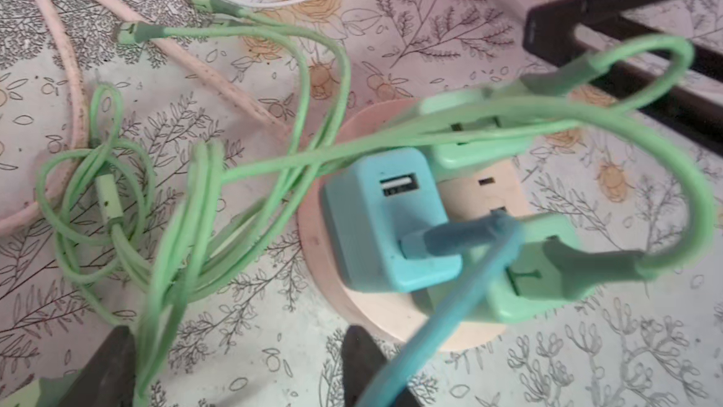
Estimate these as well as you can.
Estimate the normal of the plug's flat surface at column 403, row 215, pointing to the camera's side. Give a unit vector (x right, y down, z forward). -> [0.34, -0.14, -0.93]
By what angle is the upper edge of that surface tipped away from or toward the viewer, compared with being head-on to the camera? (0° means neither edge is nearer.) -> 8 degrees away.
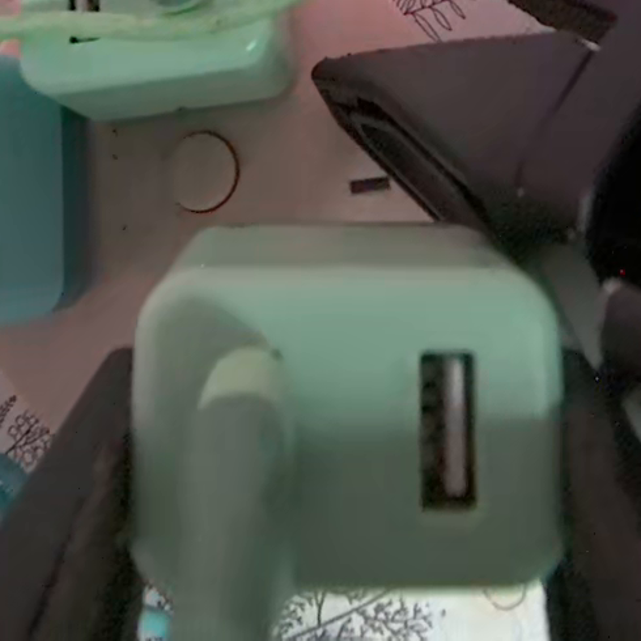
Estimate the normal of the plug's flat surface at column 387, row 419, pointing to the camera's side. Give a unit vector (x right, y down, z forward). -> [-0.08, 0.30, -0.95]
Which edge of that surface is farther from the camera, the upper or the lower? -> Lower.
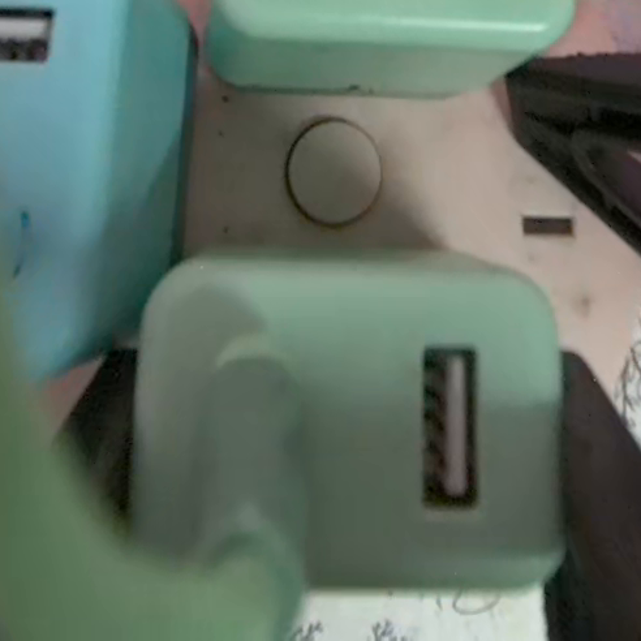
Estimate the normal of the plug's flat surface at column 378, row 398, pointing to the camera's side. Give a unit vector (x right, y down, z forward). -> [0.01, 0.19, -0.98]
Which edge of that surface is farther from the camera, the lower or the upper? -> Lower.
